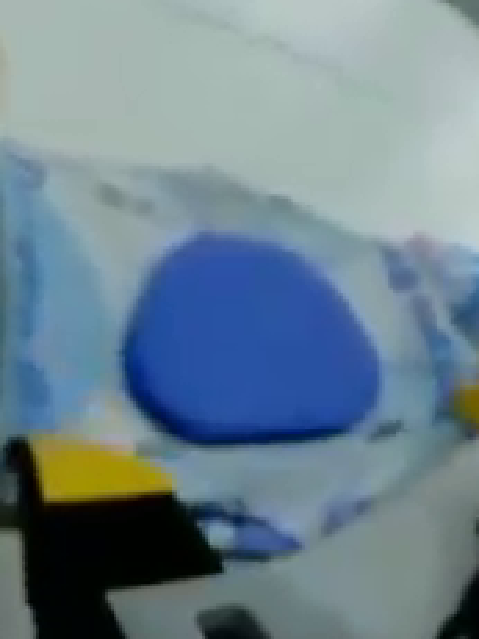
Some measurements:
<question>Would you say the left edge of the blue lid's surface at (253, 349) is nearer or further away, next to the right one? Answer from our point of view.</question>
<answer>Nearer.</answer>
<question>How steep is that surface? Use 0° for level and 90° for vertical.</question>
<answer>3°.</answer>
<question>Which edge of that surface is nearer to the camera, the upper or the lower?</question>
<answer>Lower.</answer>
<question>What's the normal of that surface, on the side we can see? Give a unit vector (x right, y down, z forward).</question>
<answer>(0.62, -0.42, -0.67)</answer>
